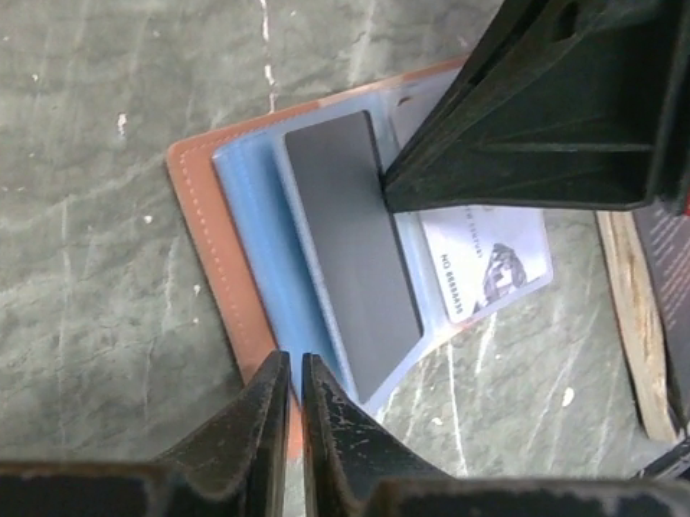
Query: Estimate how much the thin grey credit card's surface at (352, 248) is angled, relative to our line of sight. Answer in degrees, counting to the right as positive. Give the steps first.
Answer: Normal (right, down, forward): (0.75, -0.05, -0.66)
Result: 49
